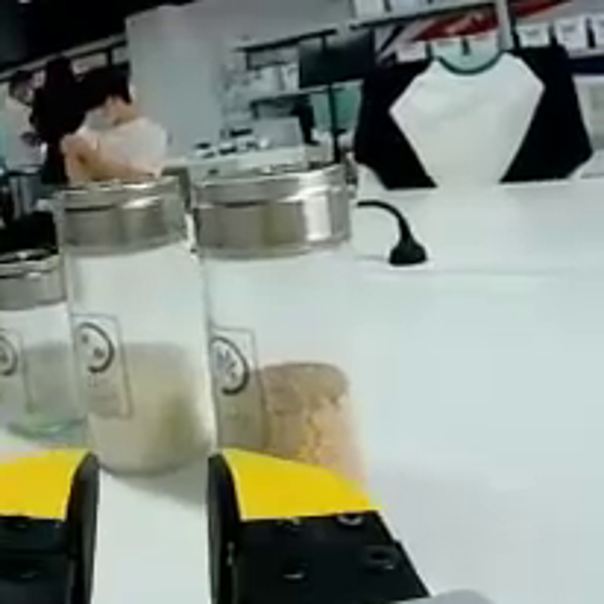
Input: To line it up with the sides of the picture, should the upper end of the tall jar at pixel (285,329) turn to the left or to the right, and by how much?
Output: Turn it 5 deg right
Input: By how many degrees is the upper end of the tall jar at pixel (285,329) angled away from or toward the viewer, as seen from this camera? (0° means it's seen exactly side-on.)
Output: 18 deg toward
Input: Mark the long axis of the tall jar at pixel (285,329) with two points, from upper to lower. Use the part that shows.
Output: (268,171) and (296,487)
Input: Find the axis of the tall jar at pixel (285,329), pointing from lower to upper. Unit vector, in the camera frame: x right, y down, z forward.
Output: x=-0.09, y=-0.97, z=-0.24
